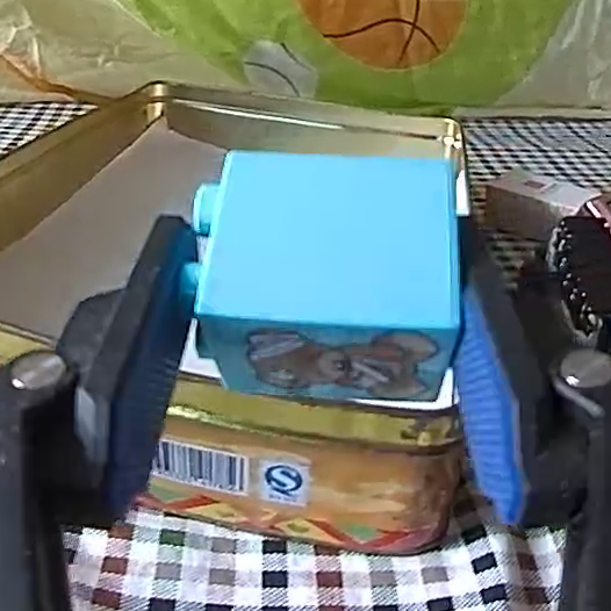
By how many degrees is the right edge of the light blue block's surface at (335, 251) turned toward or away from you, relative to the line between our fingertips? 3 deg toward me.
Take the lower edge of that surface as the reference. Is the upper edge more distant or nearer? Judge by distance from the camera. More distant.
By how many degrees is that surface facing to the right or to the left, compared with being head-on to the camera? 1 deg to the left.
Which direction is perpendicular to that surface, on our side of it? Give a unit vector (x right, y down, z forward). [-0.05, -0.45, -0.89]
